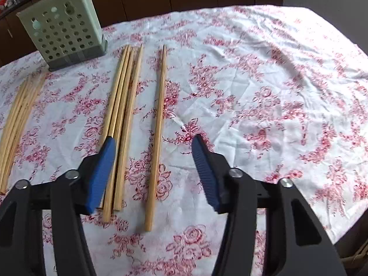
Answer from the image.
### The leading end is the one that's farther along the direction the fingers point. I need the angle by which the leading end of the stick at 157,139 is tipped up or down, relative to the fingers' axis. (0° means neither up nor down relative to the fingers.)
33° up

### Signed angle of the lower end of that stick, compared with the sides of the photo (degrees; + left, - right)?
5

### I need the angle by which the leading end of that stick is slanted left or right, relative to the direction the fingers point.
6° right

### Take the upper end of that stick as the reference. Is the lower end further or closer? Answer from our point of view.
closer

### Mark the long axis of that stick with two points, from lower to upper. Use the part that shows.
148,231 and 165,45

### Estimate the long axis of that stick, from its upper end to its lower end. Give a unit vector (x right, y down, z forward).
(0.01, 0.88, -0.47)

